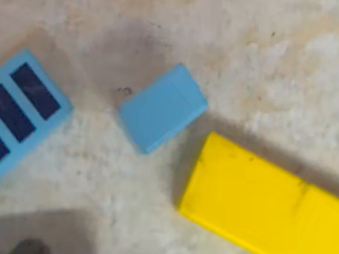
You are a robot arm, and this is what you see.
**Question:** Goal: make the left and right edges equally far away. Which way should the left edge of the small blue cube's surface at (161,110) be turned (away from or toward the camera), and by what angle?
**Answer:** Turn it 7° away from the camera

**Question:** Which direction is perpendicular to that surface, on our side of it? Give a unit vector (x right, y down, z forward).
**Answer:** (0.13, -0.03, -0.99)

